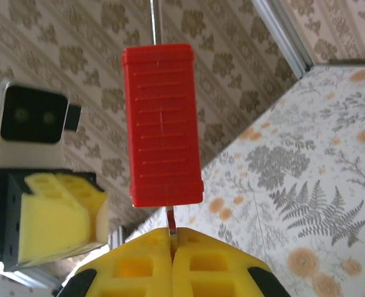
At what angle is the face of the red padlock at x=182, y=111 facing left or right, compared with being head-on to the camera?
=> 9° right
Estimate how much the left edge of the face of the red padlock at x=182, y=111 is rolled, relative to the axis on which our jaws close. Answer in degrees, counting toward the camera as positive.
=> 5
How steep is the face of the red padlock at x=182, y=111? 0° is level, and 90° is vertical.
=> 70°
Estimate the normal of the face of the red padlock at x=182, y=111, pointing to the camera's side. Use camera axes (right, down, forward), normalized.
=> (0.15, -0.04, -0.99)
